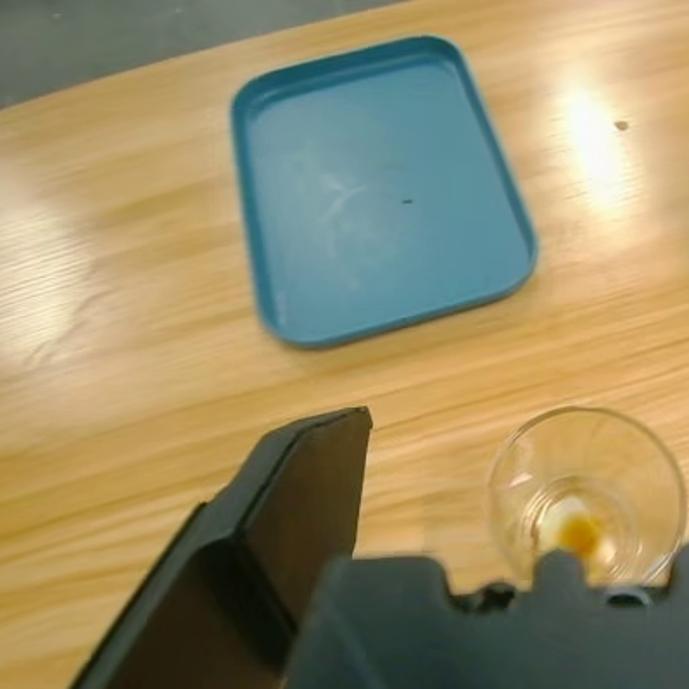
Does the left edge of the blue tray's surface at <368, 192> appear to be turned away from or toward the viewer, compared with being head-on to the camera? away
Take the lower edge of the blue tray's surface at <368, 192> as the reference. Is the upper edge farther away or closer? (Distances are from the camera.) farther away
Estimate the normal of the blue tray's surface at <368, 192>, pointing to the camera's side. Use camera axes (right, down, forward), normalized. x=-0.36, y=-0.50, z=-0.79
